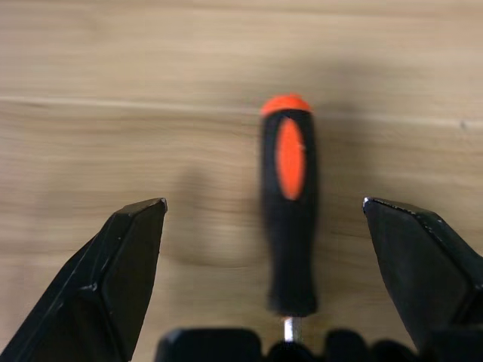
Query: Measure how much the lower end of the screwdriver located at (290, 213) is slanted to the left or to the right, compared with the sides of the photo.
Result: 1 deg to the right.
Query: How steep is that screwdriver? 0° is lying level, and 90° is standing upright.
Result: 9 deg.
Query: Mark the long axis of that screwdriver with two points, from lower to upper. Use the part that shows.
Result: (293, 342) and (287, 94)
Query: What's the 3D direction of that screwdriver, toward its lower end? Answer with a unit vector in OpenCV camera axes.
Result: [-0.01, 0.98, -0.22]
